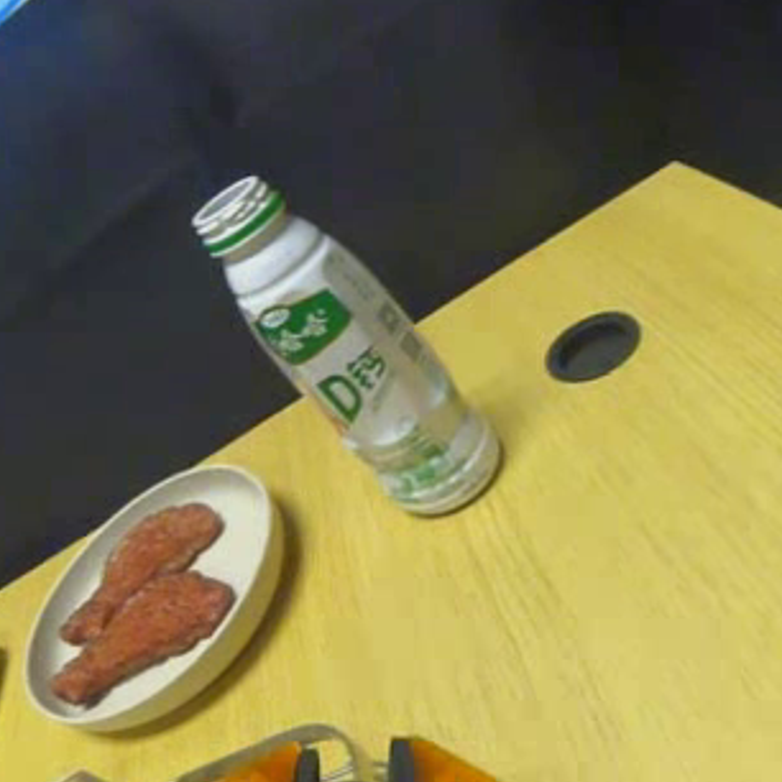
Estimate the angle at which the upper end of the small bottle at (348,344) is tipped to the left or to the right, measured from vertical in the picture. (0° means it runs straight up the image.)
39° left
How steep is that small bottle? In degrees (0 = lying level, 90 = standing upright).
81°
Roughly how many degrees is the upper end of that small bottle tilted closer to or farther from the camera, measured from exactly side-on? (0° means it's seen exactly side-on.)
17° closer
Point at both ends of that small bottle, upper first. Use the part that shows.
(223,190) and (471,499)
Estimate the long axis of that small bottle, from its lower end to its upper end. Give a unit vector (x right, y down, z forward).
[-0.53, -0.77, -0.36]
